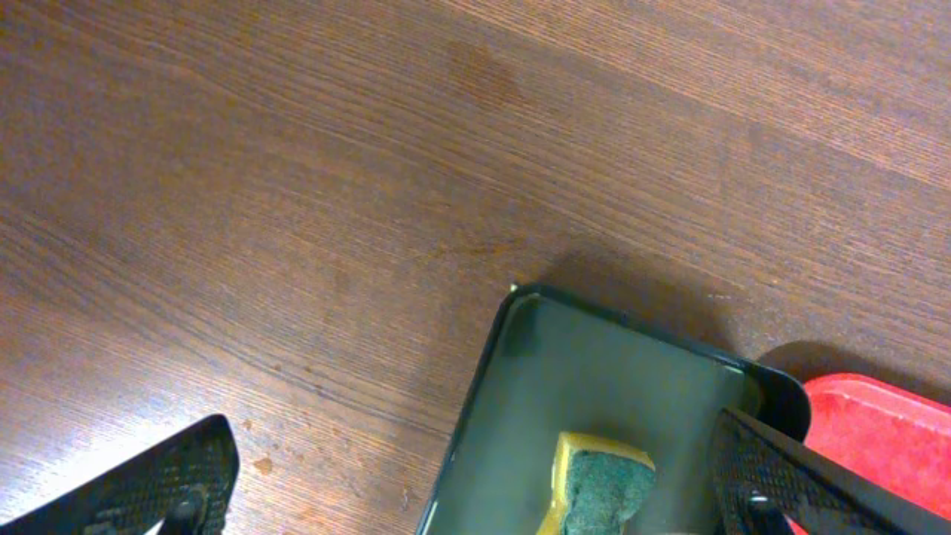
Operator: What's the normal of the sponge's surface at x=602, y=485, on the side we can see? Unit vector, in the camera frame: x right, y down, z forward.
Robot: (0.02, 0.01, -1.00)
